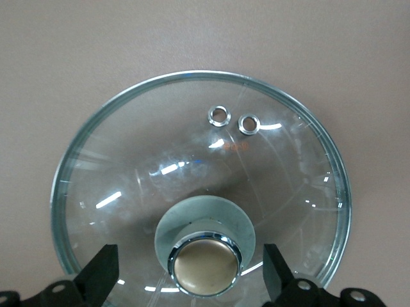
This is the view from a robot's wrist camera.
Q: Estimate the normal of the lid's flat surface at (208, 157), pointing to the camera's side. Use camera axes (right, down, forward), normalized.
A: x=0.03, y=0.18, z=-0.98
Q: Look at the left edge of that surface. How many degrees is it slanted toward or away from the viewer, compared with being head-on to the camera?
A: Toward by 3 degrees
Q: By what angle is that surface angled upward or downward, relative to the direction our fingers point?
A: Down by 6 degrees
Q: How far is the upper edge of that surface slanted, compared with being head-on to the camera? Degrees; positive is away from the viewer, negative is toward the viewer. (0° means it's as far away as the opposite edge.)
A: -11
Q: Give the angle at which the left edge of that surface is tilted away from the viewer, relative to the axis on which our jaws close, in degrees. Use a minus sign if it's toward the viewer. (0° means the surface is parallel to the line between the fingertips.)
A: -2
